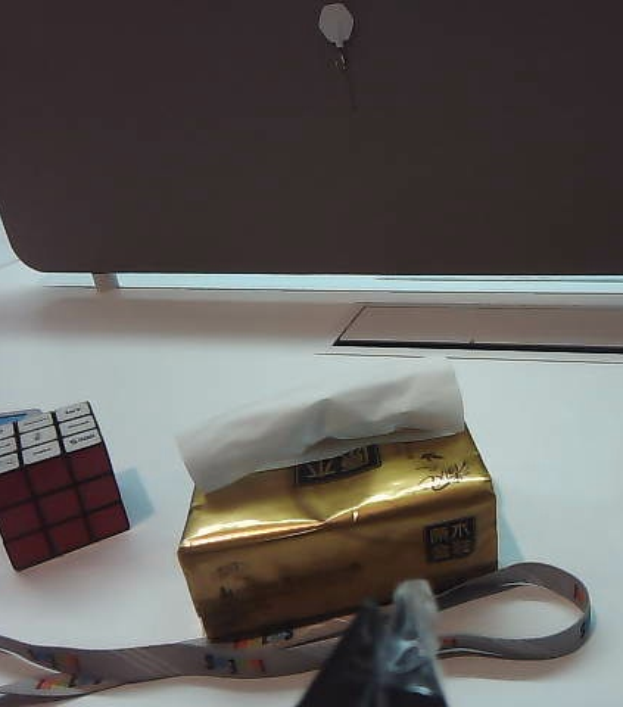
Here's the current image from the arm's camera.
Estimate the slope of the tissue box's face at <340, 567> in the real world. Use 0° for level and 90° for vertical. 89 degrees
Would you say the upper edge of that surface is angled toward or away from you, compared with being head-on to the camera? toward
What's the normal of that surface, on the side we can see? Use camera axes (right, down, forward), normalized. [0.04, 0.39, -0.92]
